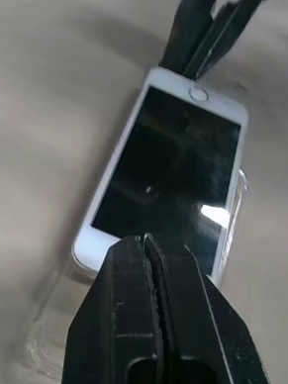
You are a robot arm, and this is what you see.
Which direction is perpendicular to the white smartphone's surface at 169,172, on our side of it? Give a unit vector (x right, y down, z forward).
x=0.25, y=-0.56, z=-0.79
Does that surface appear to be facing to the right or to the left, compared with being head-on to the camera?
to the right
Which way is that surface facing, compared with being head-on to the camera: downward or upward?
upward
